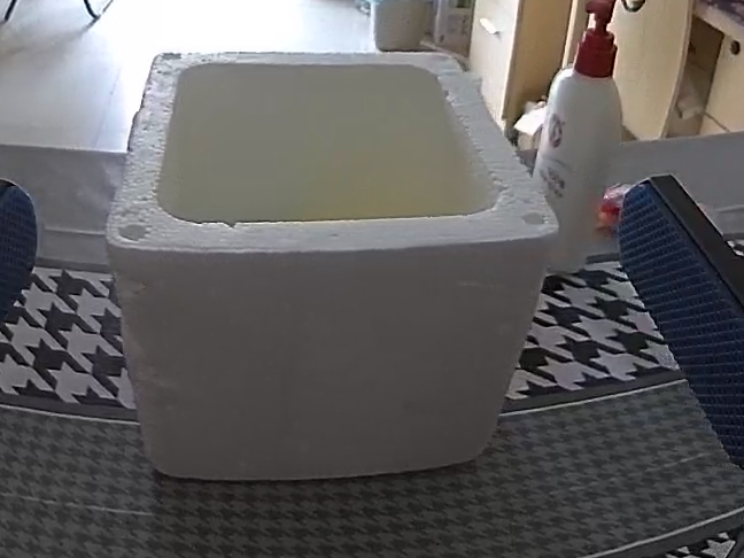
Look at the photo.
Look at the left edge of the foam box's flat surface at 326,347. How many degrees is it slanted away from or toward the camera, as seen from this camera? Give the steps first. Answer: Normal (right, down, forward): [0.16, 0.67, -0.73]
Result: 9 degrees toward
